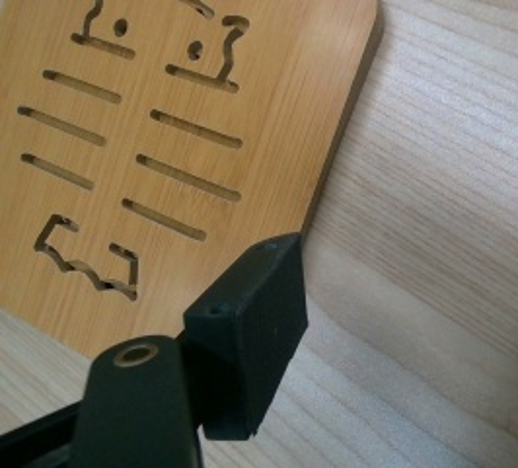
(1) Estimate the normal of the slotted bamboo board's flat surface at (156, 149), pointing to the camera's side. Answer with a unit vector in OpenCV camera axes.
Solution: (-0.55, -0.03, -0.84)
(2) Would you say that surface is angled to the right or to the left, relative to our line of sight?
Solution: left
